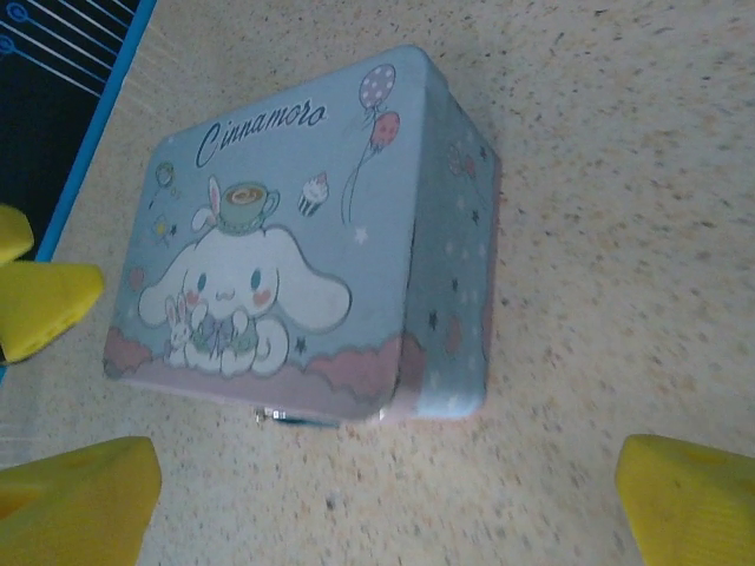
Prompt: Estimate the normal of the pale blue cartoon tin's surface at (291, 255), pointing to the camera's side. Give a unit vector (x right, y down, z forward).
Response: [-0.57, -0.23, -0.79]

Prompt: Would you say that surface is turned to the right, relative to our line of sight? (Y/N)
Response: N

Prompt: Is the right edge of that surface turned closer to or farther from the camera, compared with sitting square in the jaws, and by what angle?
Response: 33° closer

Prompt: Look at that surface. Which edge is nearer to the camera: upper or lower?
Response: lower

